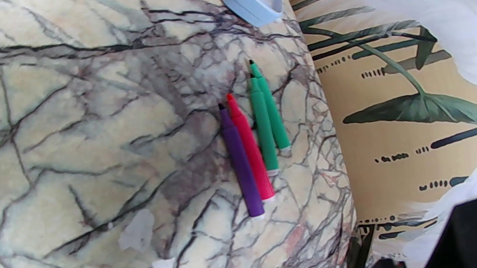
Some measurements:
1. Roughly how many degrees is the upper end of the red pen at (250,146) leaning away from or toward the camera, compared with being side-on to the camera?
6 degrees toward.
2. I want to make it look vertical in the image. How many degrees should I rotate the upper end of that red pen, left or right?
Turn it 21 degrees right.
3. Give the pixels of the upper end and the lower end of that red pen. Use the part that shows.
(229,93) and (270,200)
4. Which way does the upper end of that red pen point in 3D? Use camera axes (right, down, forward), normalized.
(-0.36, -0.93, -0.06)
